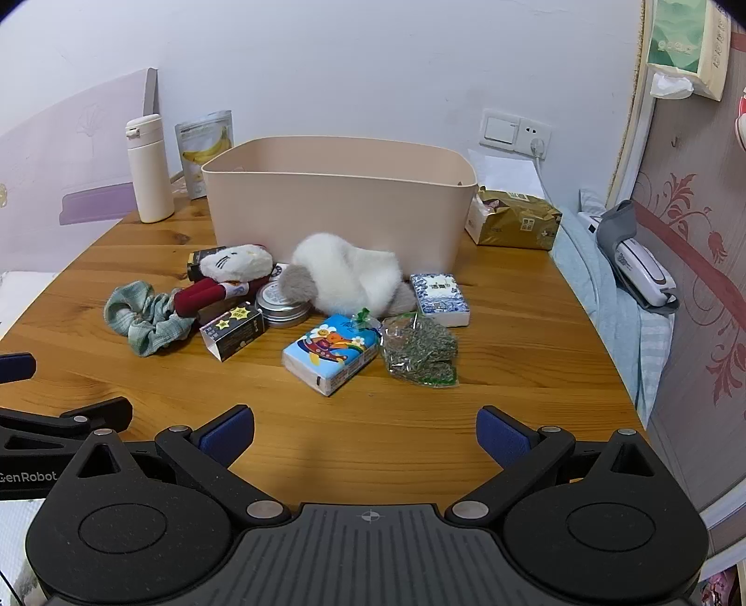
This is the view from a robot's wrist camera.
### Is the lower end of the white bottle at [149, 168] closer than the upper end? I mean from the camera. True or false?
false

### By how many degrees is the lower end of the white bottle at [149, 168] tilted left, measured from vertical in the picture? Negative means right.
-6

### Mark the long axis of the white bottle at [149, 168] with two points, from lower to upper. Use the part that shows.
[156, 222] and [145, 115]

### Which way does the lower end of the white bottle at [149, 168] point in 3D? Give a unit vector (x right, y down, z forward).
(-0.13, 0.79, 0.59)

